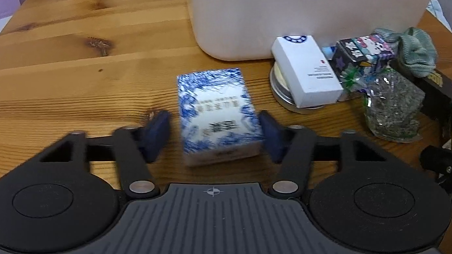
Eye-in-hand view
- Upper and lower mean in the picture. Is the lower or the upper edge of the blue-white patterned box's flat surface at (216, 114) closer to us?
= Lower
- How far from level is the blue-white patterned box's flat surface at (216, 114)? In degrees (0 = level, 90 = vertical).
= 3°
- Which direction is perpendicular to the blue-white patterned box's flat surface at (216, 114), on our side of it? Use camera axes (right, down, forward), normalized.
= [0.00, -0.50, -0.87]
